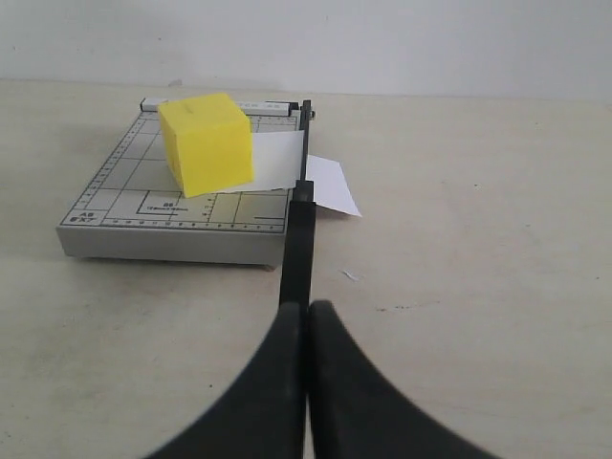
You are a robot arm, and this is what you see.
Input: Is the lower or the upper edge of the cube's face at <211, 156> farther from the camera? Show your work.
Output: Normal (right, down, forward): (0.47, 0.56, -0.68)
Result: the lower edge
